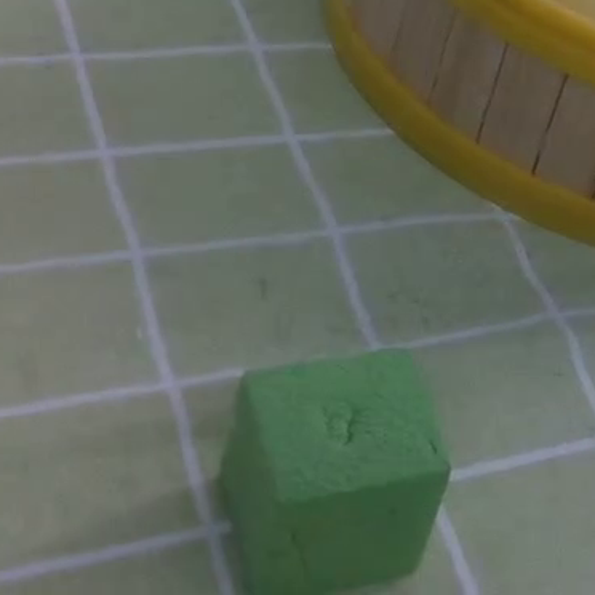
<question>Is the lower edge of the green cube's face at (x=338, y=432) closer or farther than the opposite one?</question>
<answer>Closer.</answer>
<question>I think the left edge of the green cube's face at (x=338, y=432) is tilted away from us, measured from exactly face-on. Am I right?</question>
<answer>No.</answer>
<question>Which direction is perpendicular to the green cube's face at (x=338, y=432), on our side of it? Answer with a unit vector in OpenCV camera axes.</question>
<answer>[0.16, -0.66, -0.74]</answer>
